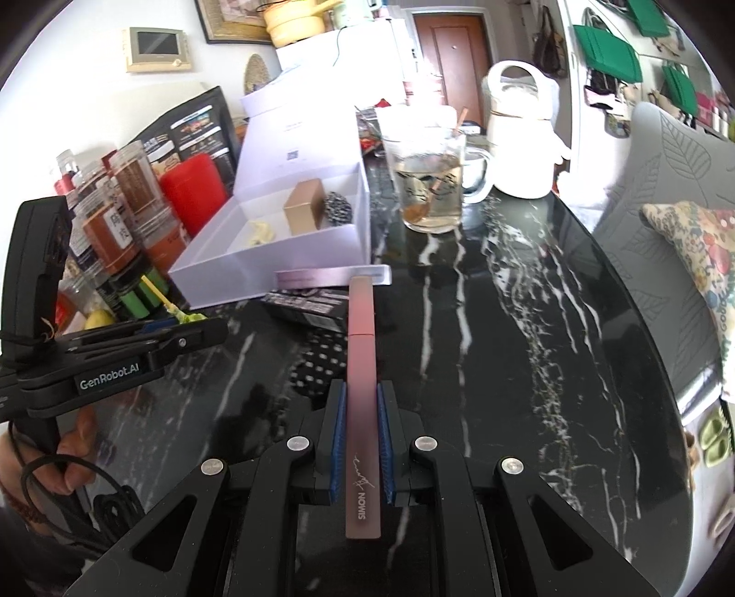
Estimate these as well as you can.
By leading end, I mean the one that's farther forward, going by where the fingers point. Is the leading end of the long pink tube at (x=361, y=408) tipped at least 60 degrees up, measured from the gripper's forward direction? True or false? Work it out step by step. Ends: upper (x=359, y=276); lower (x=363, y=539)
Axis, lower to upper (right, down, forward): (-0.03, -0.76, 0.65)
Fingers: (-0.02, -0.20, 0.98)
Result: false
